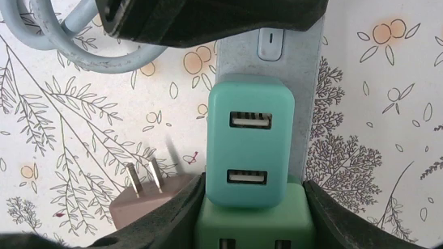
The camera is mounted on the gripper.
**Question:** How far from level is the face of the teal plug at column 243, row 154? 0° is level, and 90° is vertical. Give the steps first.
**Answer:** Normal (right, down, forward): [-0.09, 0.20, -0.98]
Up: [-0.15, 0.21, -0.97]
Result: 3 deg.

